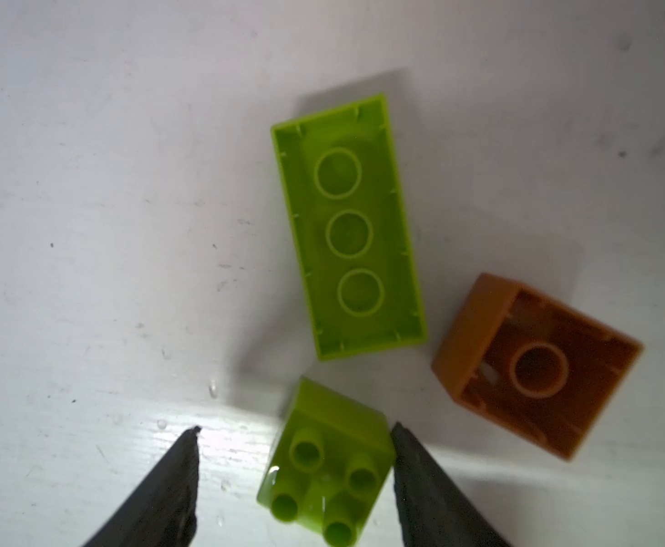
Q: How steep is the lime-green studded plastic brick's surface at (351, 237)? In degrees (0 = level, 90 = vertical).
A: 0 degrees
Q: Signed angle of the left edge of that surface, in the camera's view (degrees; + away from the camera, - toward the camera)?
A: -4
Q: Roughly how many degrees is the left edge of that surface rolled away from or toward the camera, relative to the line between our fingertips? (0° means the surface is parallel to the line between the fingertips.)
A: 7 degrees away from the camera
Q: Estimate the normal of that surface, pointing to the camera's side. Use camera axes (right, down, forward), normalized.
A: [0.00, 0.14, -0.99]
